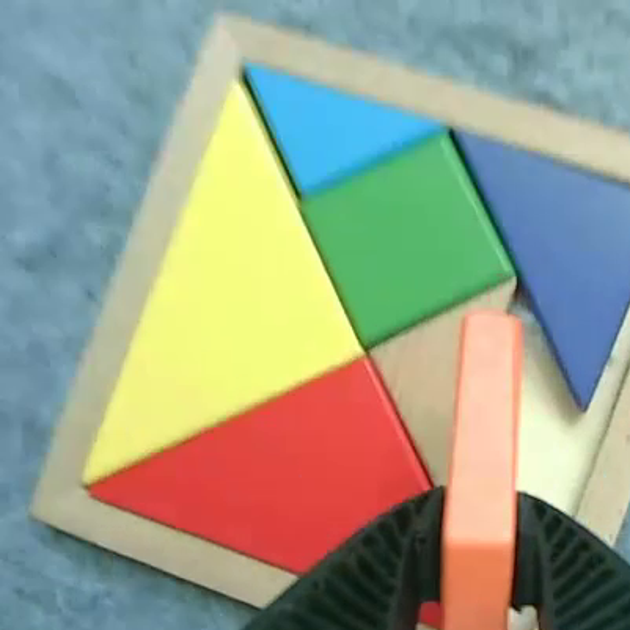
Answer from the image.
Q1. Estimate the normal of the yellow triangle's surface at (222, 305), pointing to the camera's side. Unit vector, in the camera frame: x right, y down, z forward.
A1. (-0.39, -0.13, -0.91)

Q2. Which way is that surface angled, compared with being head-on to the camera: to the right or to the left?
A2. To the left

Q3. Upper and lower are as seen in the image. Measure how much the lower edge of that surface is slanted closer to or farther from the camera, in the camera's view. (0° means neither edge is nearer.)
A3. Closer to the camera by 9 degrees

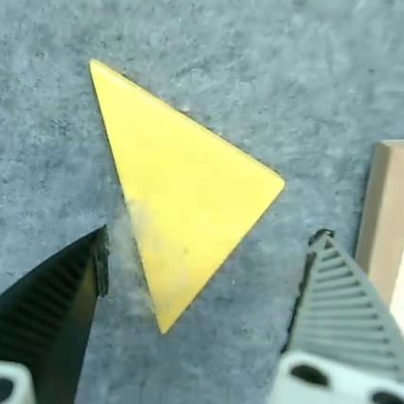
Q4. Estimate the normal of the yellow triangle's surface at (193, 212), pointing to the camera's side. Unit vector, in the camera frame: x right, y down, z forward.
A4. (0.07, 0.40, -0.91)

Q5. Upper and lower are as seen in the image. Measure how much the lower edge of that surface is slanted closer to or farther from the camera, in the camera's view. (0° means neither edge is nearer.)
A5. Farther from the camera by 25 degrees

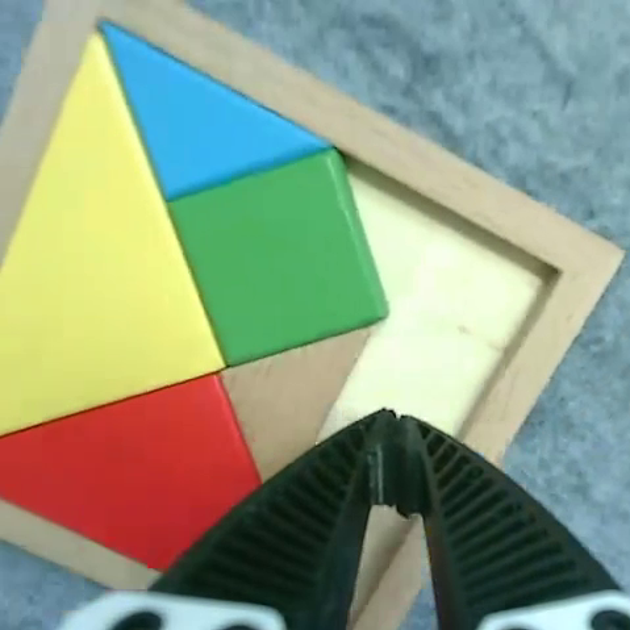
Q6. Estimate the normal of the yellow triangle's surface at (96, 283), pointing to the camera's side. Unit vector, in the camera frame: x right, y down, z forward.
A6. (-0.23, 0.20, -0.95)

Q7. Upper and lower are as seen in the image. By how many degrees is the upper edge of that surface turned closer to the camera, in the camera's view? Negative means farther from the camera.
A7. 11

